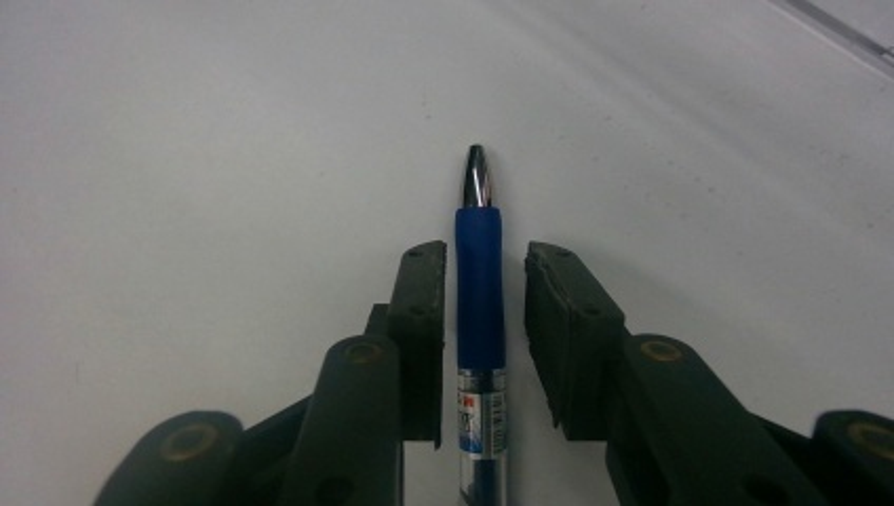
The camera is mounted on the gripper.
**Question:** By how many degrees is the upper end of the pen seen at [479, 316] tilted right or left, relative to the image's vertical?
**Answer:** 1 deg left.

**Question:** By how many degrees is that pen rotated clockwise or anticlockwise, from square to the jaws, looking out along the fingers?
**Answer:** 2 deg anticlockwise.

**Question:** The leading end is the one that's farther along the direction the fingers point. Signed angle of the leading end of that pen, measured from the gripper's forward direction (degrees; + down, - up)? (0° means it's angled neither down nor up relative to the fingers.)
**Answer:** -70

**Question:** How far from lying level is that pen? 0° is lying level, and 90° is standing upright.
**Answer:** 1 deg.

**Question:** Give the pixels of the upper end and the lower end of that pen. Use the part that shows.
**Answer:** [475, 146] and [484, 505]

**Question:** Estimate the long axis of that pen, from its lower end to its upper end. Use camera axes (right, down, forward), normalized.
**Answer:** x=-0.02, y=-1.00, z=0.03

